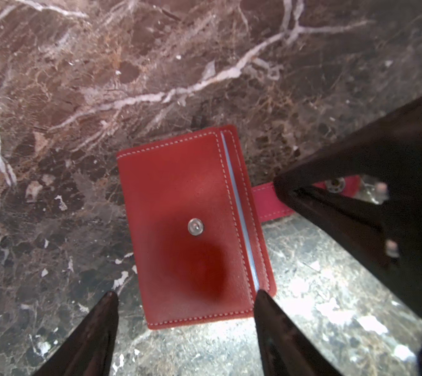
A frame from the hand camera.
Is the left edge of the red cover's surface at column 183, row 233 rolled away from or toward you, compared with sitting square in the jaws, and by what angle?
9 degrees away.
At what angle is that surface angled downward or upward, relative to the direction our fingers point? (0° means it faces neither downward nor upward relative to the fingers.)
29 degrees up.
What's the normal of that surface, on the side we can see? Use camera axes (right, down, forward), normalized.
[-0.03, -0.01, -1.00]
